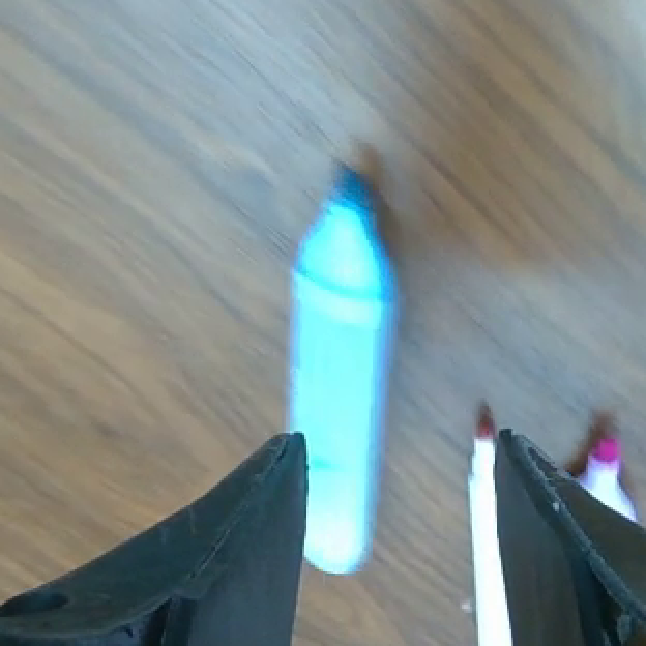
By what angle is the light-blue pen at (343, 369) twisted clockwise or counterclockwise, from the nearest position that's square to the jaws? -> Clockwise by 3°.
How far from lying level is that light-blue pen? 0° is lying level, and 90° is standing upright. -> 1°.
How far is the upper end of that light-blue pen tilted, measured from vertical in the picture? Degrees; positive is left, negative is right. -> -1
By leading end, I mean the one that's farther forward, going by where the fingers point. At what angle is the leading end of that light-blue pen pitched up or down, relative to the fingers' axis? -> Up by 67°.
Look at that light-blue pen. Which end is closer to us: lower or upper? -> Upper.
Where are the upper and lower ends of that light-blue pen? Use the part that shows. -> (346, 168) and (341, 572)
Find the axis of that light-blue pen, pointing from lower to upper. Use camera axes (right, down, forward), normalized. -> x=0.00, y=-0.91, z=-0.42
